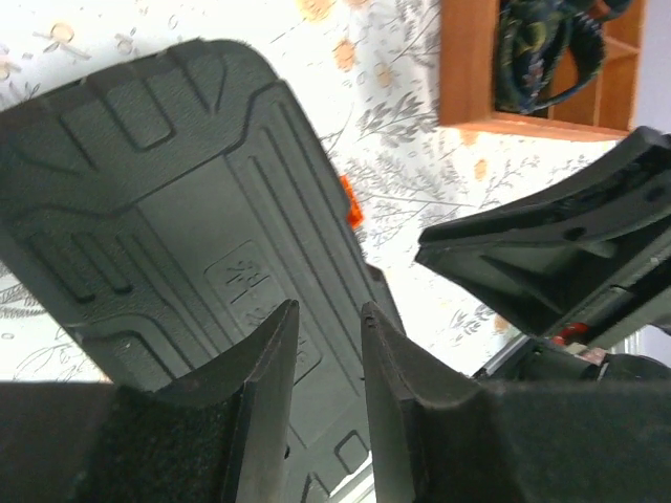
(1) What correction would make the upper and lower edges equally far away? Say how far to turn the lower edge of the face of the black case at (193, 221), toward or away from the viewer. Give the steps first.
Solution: Normal (right, down, forward): [0.57, 0.12, -0.81]
Result: turn it 4 degrees toward the viewer
